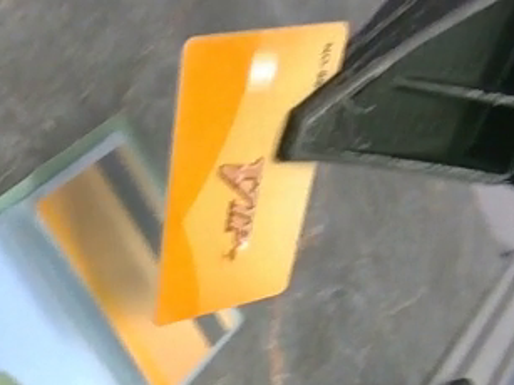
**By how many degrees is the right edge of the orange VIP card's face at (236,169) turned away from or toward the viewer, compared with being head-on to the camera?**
38° away

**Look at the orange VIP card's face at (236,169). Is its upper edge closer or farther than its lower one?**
Closer

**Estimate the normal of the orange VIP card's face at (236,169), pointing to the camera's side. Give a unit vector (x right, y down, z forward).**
[0.59, 0.38, -0.72]

